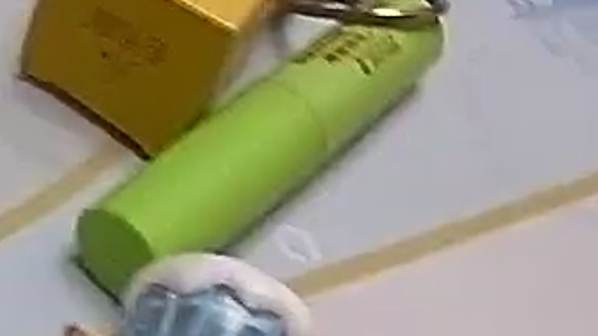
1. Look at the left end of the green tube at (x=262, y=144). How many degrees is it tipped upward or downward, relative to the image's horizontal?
downward by 36°
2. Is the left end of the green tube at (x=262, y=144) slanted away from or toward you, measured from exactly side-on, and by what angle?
toward me by 42°
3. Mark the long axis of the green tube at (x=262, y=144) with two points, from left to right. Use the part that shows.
(x=85, y=270) and (x=436, y=17)
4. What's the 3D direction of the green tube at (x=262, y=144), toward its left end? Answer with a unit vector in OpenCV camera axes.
[-0.60, 0.45, -0.66]
